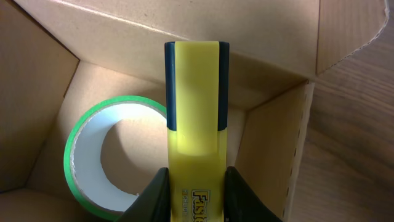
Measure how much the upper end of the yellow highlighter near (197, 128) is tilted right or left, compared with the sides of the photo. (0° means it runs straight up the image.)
left by 1°
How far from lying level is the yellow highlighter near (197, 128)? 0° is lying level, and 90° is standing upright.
18°
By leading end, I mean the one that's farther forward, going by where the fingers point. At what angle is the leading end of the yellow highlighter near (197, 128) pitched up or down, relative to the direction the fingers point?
up by 74°
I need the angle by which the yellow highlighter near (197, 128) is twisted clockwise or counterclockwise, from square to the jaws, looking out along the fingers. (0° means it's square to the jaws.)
counterclockwise by 1°
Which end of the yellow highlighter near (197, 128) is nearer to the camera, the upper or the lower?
upper
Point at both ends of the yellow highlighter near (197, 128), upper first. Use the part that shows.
(196, 41) and (198, 221)
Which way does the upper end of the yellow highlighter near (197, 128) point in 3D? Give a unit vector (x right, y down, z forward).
x=-0.01, y=-0.99, z=-0.15
